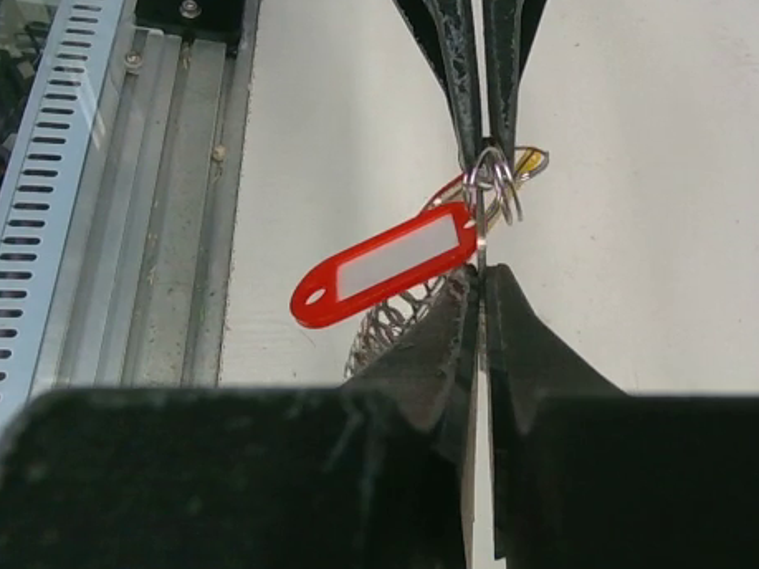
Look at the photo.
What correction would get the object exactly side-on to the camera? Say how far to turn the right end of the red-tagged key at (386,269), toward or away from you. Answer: turn it 12° away from me
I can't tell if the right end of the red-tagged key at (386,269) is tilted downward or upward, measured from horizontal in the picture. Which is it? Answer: up
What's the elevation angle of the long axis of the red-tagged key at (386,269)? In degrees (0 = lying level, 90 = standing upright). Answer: 30°
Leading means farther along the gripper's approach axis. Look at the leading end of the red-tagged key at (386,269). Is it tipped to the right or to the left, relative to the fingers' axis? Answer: right
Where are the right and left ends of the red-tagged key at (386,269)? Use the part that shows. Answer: (476,229) and (291,312)
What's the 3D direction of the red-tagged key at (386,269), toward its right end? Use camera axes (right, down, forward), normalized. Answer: x=0.89, y=-0.39, z=-0.23
